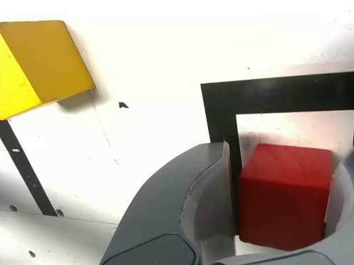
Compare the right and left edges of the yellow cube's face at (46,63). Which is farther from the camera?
The right edge
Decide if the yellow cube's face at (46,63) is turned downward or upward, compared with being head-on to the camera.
Upward
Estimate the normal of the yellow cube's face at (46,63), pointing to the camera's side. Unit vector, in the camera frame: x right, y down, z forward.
x=0.81, y=-0.20, z=-0.56
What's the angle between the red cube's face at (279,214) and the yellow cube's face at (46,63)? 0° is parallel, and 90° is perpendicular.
88°
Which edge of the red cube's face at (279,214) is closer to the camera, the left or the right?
The right edge
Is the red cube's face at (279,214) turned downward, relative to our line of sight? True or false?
True
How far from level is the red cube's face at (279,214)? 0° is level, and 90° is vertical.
11°
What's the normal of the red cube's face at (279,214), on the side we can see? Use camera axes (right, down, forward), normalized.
x=-0.49, y=0.18, z=-0.85
